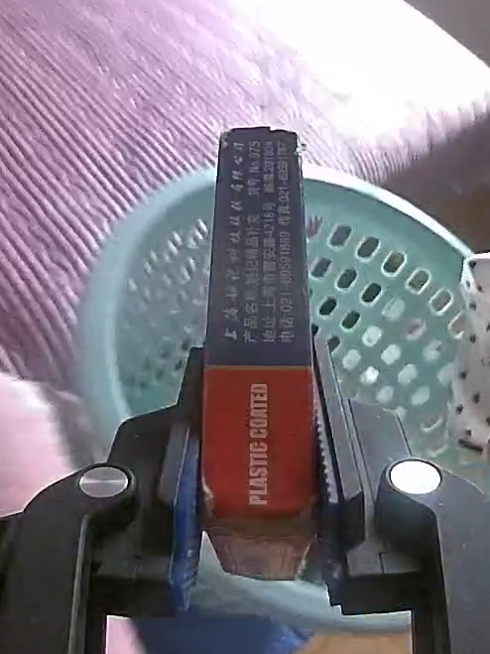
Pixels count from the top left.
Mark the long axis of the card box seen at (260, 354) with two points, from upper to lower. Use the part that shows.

(259, 127) and (262, 579)

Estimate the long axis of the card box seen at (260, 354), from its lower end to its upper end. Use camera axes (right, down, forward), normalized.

x=0.01, y=-0.85, z=0.53

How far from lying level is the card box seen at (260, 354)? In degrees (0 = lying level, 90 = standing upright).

3 degrees.

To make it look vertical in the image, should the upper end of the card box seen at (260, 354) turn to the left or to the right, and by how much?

0 degrees.

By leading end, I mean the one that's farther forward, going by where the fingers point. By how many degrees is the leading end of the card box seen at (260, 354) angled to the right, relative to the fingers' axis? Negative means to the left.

0

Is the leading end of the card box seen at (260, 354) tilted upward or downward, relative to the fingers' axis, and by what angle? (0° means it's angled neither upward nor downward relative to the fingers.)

32 degrees upward.

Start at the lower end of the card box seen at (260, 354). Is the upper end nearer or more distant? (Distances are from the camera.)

More distant.

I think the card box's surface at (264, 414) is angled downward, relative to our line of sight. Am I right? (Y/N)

N

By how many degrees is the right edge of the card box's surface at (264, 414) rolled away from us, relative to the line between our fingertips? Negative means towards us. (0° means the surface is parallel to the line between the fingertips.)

-4

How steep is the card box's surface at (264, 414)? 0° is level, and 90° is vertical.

23 degrees.

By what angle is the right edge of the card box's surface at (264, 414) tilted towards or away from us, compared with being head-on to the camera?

3 degrees towards us.

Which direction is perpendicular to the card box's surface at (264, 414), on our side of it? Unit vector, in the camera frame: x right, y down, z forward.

x=-0.08, y=-0.51, z=-0.85

